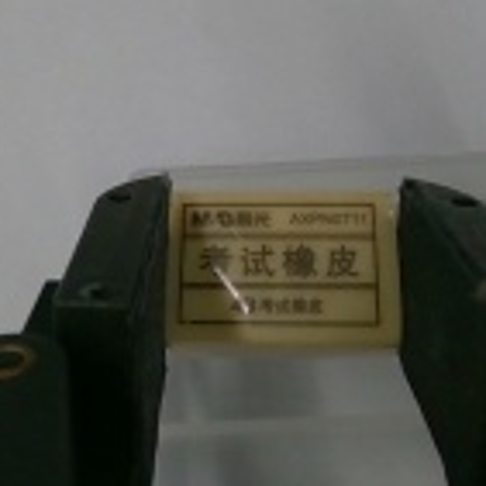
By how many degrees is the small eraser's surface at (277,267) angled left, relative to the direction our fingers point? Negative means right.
7
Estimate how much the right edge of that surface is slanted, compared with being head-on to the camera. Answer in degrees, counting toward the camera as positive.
0
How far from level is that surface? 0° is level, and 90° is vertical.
3 degrees
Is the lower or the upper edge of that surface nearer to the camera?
Lower
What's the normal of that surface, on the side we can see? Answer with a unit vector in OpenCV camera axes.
(-0.04, -0.28, -0.96)
